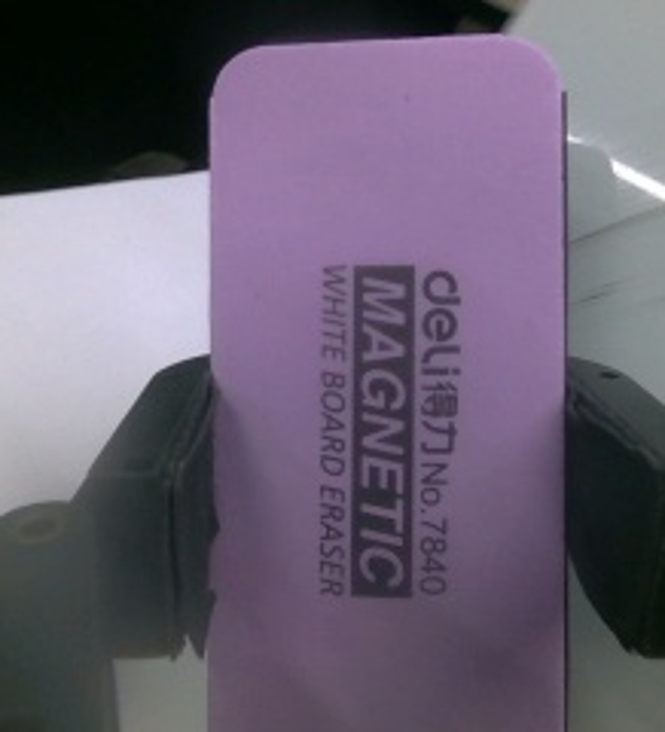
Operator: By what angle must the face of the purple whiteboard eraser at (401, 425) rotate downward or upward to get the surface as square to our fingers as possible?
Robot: Turn it 19° down
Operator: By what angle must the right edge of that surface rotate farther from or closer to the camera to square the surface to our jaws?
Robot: Turn it 6° farther from the camera
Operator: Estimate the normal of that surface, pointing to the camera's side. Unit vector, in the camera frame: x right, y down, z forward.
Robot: (-0.08, -0.01, -1.00)
